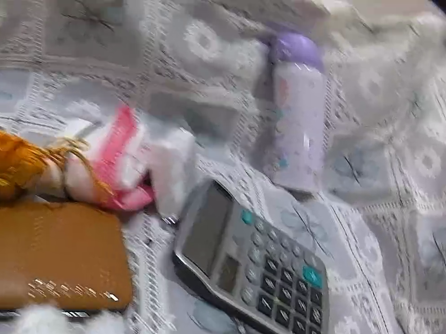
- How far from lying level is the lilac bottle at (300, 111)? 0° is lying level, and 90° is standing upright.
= 56°.
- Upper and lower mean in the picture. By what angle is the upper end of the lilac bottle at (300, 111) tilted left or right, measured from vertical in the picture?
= Right by 1°.
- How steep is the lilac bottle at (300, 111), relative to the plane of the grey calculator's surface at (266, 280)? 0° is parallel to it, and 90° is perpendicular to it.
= 56°.
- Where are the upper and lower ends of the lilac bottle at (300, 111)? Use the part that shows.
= (297, 33) and (294, 191)
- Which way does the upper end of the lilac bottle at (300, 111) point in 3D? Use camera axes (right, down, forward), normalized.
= x=0.09, y=-0.99, z=-0.07
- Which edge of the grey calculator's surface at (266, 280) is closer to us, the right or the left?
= Left.
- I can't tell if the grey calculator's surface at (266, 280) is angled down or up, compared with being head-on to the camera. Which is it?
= Up.
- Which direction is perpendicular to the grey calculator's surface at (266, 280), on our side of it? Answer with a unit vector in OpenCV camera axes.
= x=0.47, y=-0.76, z=-0.45
